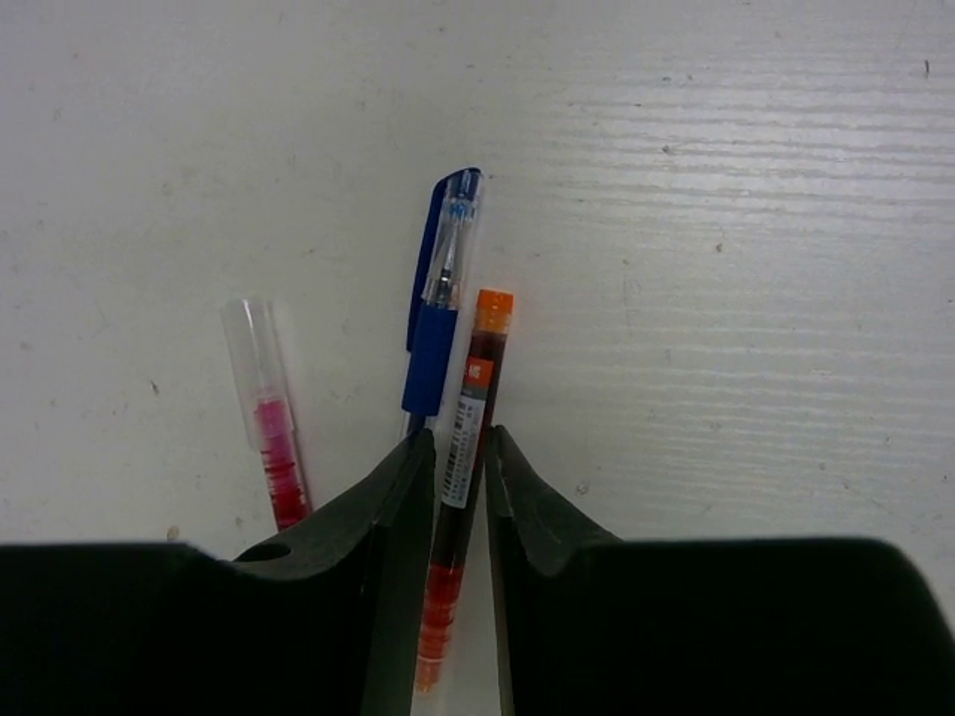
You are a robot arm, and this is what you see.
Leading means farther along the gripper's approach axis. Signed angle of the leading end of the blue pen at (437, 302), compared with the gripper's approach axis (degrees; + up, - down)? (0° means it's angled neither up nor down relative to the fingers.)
43
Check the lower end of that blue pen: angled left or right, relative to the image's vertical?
left
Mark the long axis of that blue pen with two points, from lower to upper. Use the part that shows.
(415, 434) and (460, 165)
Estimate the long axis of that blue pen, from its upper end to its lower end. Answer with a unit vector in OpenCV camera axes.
x=-0.17, y=0.98, z=0.04
